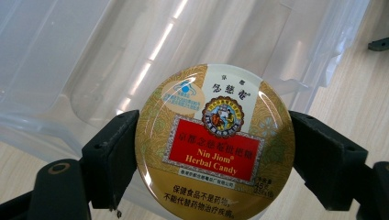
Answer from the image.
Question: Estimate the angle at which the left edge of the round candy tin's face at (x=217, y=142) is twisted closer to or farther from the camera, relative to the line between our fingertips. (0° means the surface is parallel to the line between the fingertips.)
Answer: Closer to the camera by 1 deg

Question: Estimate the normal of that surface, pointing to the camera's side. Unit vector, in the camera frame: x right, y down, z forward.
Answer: (0.02, -0.03, -1.00)

